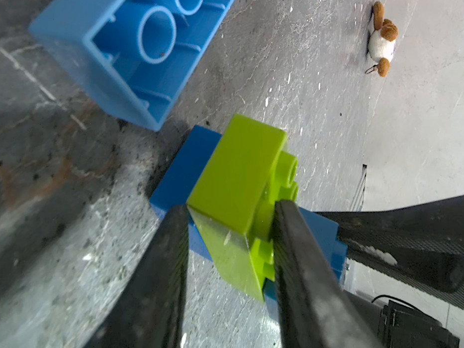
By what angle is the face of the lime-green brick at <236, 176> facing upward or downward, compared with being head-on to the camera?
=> 23° upward
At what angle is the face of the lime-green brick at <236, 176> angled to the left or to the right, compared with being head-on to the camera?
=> 7° to the left
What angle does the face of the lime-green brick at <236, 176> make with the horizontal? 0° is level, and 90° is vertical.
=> 80°
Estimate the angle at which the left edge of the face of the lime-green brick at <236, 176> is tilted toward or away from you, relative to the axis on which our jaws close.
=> 7° away from me
